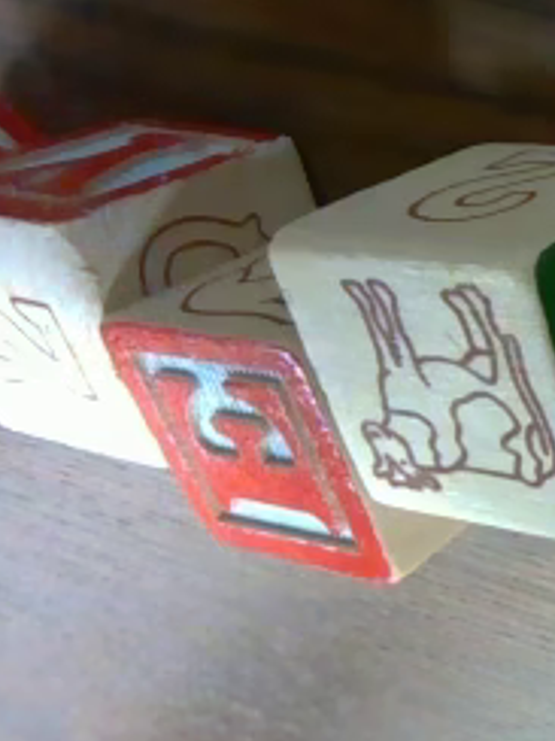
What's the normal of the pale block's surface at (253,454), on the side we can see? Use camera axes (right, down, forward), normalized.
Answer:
[-0.74, 0.47, -0.49]
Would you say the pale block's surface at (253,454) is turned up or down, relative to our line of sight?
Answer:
down
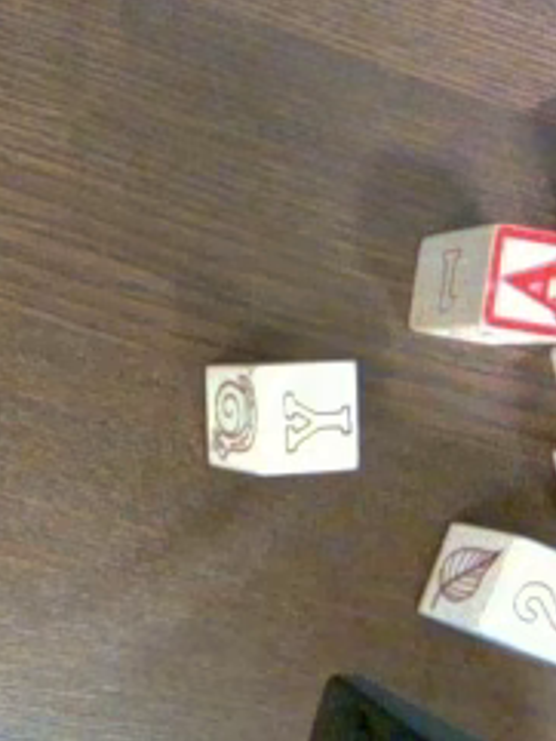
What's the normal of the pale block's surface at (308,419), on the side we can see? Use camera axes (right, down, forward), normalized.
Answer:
[0.50, 0.01, -0.87]
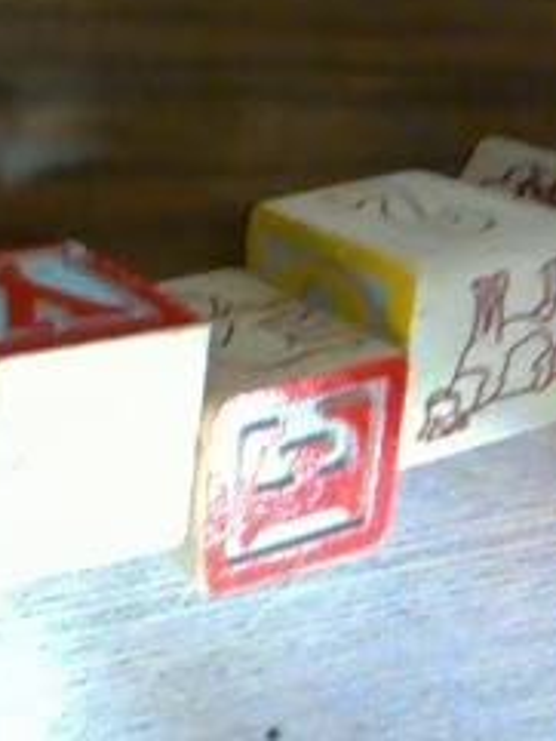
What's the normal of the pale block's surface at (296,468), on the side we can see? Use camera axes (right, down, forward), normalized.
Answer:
[0.65, 0.41, -0.64]
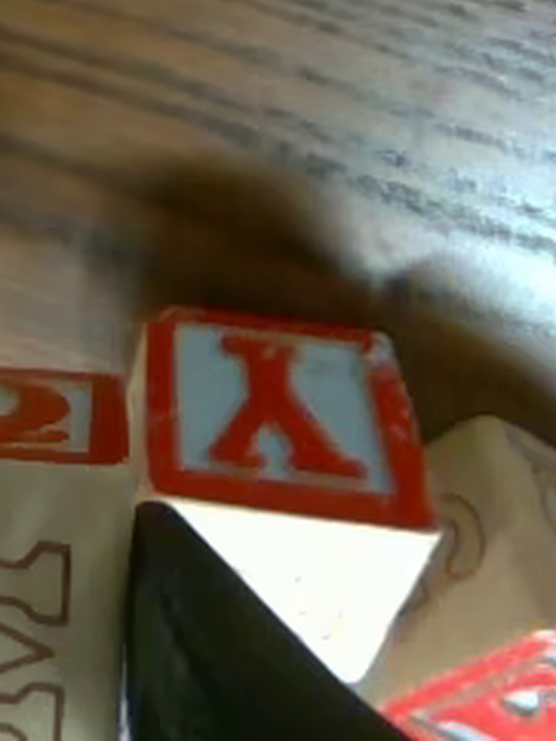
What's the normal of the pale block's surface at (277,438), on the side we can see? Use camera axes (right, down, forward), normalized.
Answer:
[0.24, -0.68, -0.70]
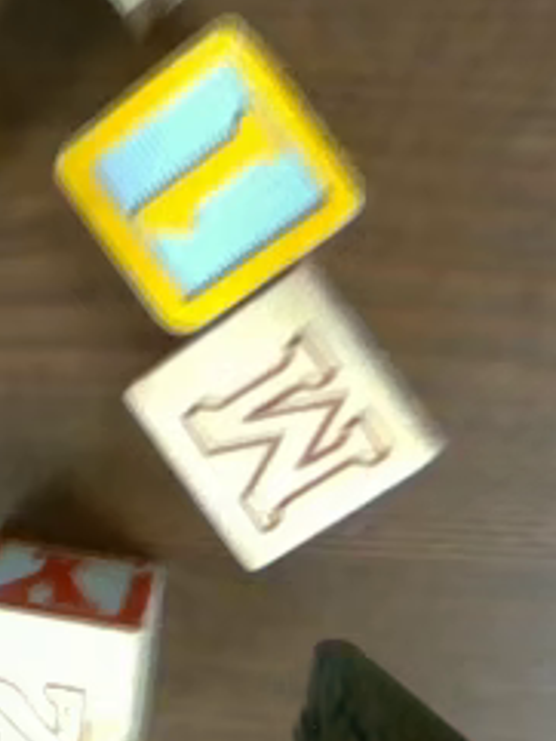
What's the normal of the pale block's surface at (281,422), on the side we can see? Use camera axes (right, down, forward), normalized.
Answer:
[0.01, 0.14, -0.99]
